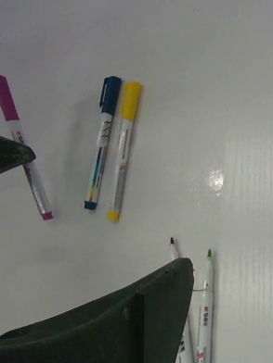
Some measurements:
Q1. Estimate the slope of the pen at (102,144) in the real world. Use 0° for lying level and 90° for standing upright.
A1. 1 degree.

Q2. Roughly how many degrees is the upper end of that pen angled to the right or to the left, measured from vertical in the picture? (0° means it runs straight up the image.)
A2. Right by 10 degrees.

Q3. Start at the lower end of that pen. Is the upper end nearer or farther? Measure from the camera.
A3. Farther.

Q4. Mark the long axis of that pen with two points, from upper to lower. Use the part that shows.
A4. (113,76) and (91,209)

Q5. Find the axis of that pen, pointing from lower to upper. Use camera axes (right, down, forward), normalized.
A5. x=0.16, y=-0.97, z=0.18

